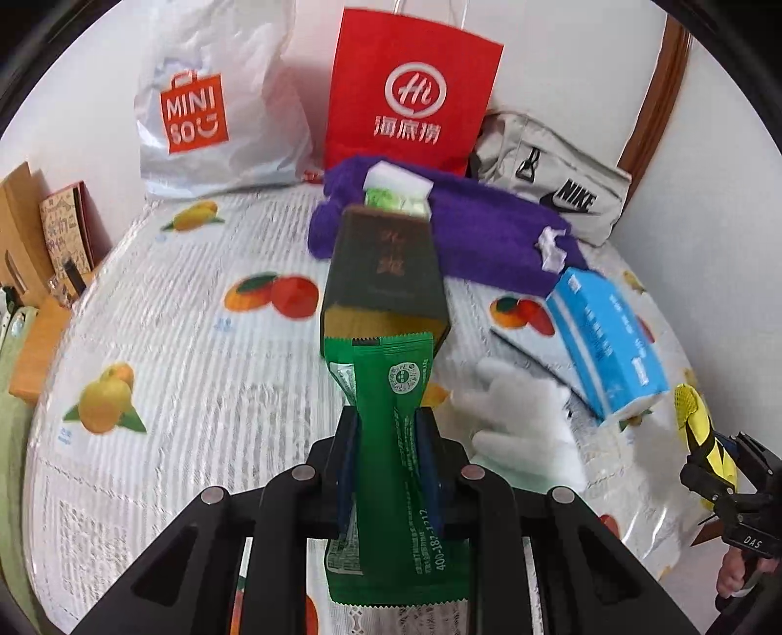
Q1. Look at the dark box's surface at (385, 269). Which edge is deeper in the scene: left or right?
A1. The right edge.

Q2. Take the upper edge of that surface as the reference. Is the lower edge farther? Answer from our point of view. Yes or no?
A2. No.

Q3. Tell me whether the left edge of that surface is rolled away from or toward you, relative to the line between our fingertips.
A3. Toward me.

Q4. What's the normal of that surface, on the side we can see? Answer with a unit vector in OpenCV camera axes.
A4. [0.18, -0.63, -0.75]

